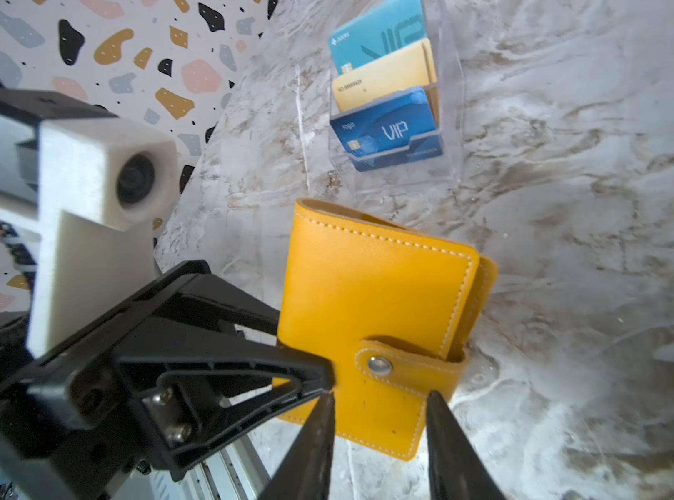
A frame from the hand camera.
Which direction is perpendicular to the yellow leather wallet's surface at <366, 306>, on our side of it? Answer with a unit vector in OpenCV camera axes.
(-0.32, 0.34, -0.89)
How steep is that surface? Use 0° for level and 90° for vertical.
40°.
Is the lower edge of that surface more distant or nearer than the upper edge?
More distant.
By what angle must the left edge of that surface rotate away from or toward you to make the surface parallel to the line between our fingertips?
Turn it 11° toward me.
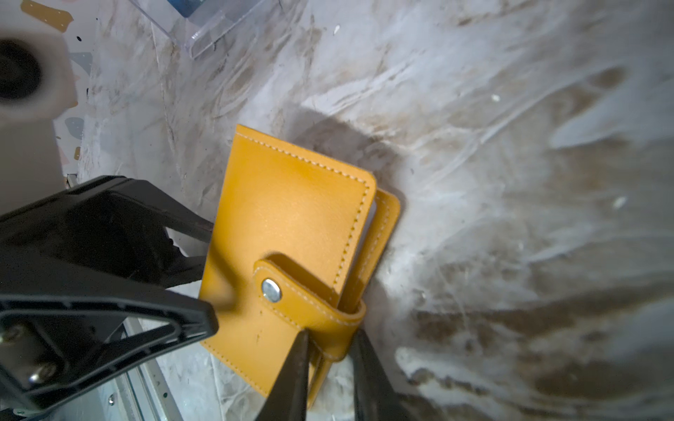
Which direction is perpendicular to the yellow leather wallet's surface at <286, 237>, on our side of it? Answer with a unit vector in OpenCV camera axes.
(-0.40, 0.08, -0.91)
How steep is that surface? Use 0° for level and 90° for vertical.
12°.
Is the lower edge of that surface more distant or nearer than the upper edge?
More distant.
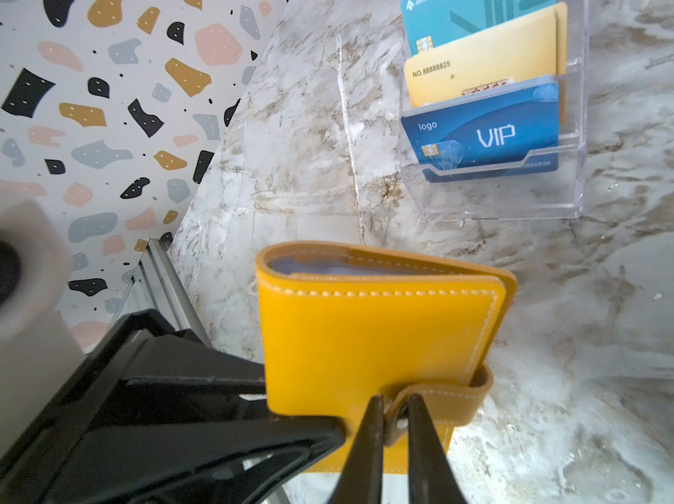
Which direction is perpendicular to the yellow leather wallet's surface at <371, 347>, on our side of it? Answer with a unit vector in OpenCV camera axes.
(-0.13, 0.55, -0.82)
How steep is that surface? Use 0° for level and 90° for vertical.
56°.
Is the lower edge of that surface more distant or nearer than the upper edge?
More distant.
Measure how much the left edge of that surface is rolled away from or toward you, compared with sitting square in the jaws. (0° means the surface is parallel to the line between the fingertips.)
2° toward me.
